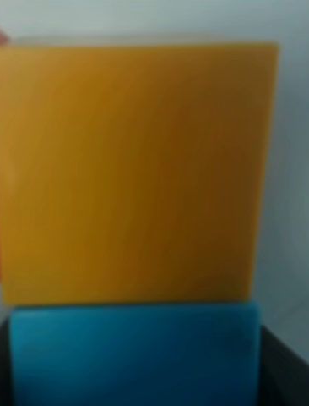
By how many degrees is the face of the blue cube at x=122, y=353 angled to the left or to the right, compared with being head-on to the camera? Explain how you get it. Normal (right, down, forward): x=0.10, y=0.17, z=-0.98
Result: Right by 2 degrees
